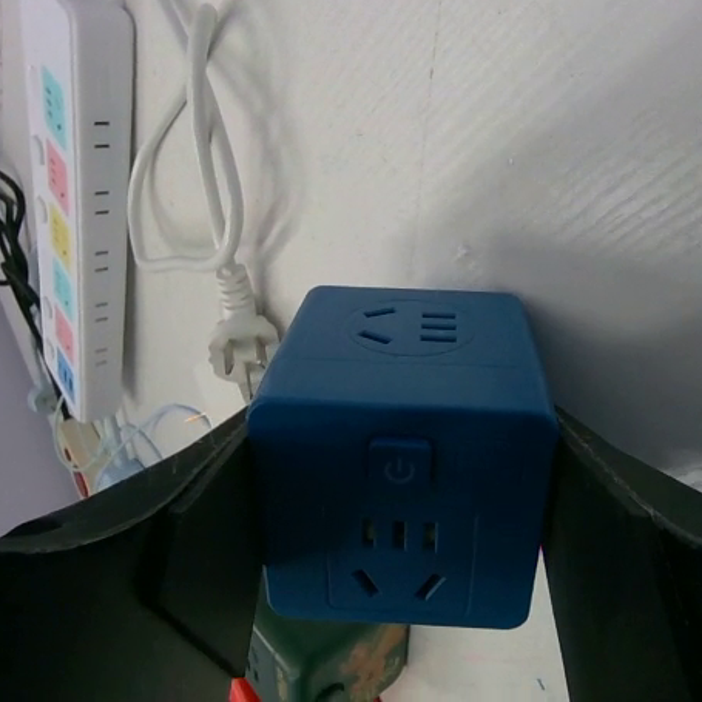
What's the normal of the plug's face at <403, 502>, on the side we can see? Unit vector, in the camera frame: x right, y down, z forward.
(-0.15, 0.40, -0.91)

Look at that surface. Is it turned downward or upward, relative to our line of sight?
downward

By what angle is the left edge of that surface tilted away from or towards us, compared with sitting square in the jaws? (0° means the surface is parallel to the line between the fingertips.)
4 degrees away from us

